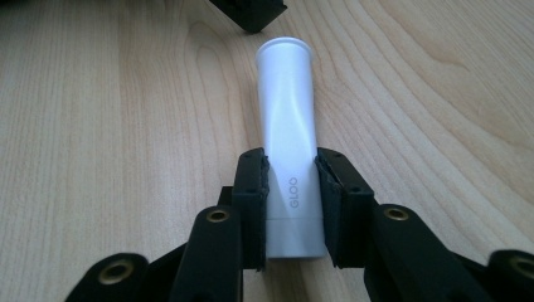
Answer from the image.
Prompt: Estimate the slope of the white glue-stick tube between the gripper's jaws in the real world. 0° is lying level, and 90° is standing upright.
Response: 0°

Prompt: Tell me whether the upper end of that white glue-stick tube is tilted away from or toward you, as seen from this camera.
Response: away from me

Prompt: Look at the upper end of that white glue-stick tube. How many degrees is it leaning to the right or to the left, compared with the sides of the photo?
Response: 4° to the left

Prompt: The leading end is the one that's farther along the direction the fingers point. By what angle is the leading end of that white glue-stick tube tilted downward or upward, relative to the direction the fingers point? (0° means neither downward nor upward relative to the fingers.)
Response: 44° upward

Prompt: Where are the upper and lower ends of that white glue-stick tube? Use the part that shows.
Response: <283, 37> and <297, 258>

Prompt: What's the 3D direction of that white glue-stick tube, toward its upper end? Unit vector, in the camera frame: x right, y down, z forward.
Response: x=-0.01, y=-0.89, z=0.46

